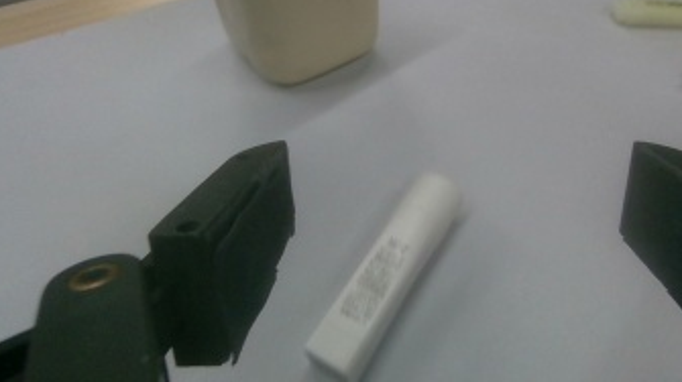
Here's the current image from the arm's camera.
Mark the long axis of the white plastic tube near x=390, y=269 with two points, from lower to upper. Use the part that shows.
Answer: x=327, y=371 and x=446, y=178
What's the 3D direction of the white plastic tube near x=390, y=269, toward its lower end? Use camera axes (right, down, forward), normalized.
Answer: x=-0.56, y=0.71, z=-0.43
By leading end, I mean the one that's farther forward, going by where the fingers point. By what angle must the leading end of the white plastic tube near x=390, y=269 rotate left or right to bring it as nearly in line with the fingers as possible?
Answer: Turn it left by 32°.
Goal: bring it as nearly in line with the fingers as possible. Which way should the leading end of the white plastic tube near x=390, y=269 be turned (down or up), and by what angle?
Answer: Turn it down by 30°.
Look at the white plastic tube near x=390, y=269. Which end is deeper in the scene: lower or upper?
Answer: Upper.
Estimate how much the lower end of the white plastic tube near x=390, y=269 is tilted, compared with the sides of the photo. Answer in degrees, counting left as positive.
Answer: 32
